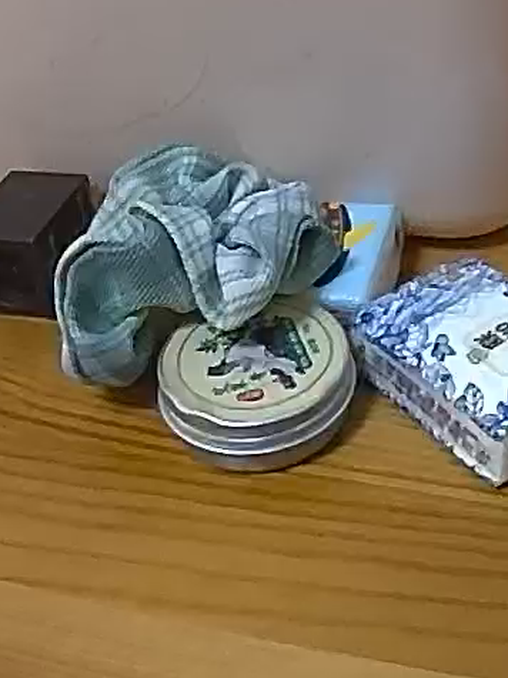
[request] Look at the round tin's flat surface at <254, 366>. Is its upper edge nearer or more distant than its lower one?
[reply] more distant
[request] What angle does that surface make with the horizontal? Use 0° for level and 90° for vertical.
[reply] 5 degrees
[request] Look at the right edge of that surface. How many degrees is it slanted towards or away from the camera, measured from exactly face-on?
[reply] towards the camera by 7 degrees
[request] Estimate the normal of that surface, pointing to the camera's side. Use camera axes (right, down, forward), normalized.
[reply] [-0.09, -0.71, -0.70]
